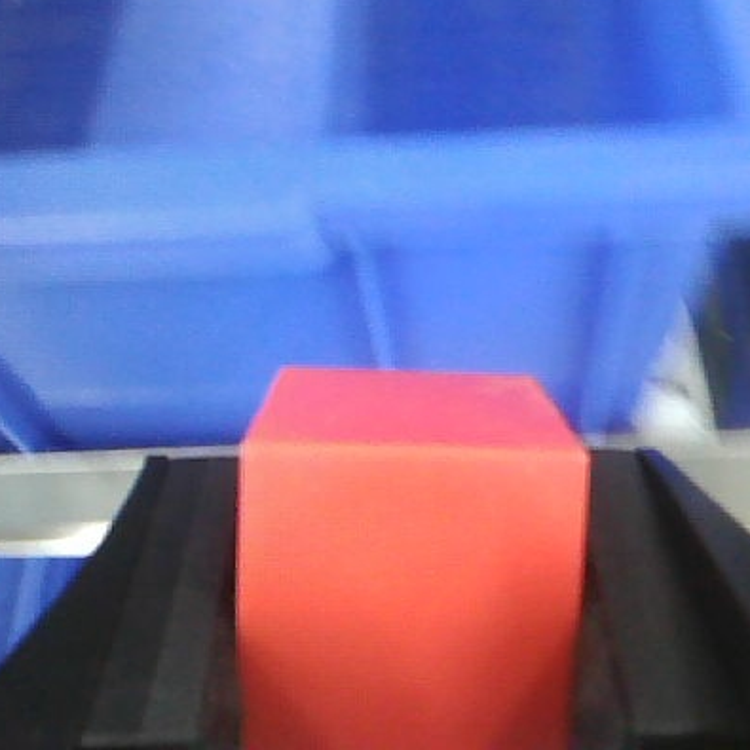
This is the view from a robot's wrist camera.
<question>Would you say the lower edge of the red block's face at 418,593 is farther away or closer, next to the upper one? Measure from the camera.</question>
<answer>Farther away</answer>
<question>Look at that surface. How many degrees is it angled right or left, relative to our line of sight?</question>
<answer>Right by 3 degrees</answer>
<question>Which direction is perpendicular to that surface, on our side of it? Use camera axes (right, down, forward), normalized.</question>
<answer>x=0.01, y=0.31, z=-0.95</answer>
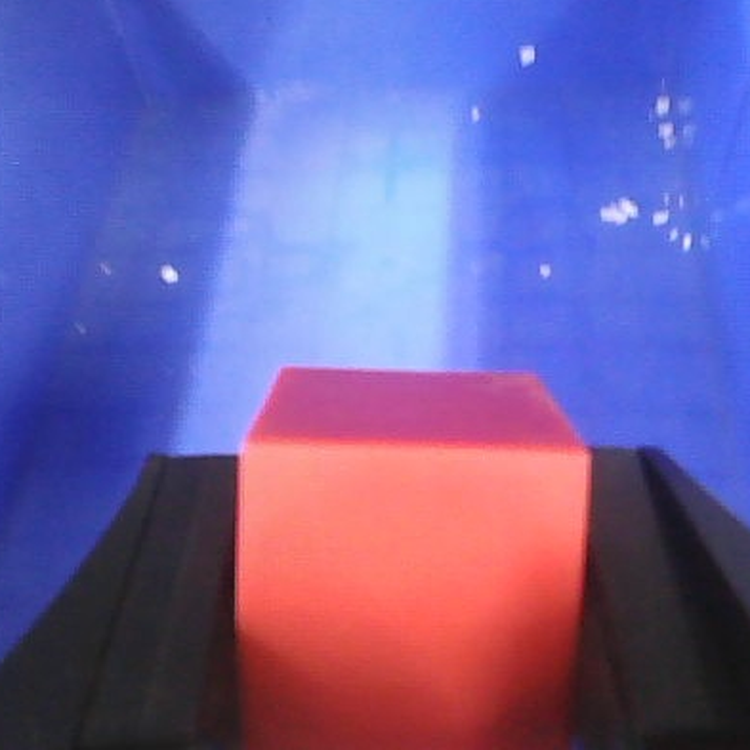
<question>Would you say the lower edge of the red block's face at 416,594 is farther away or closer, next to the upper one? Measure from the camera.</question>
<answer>Farther away</answer>
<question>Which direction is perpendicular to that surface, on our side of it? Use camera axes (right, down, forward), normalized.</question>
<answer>x=0.05, y=0.21, z=-0.98</answer>
